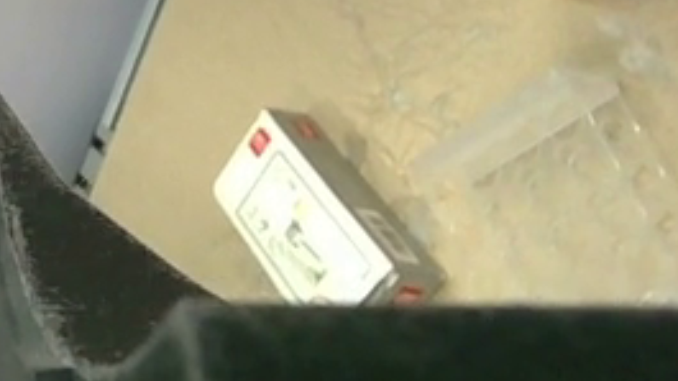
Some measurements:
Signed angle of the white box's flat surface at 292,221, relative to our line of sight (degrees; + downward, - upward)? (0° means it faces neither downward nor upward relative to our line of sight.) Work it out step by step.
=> Normal (right, down, forward): [-0.68, -0.12, -0.72]
Result: -9
